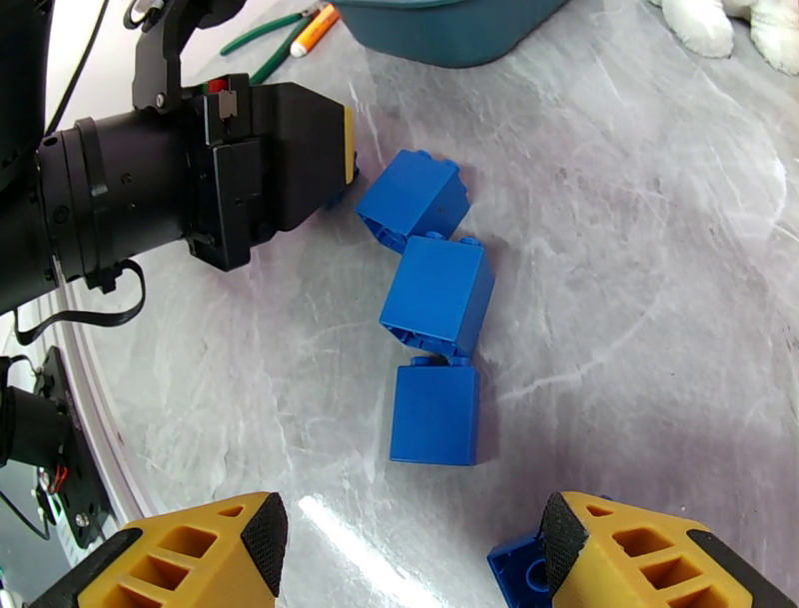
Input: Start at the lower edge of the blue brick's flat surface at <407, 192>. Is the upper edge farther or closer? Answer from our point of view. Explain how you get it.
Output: Normal (right, down, forward): x=-0.33, y=-0.34, z=-0.88
Result: Farther.
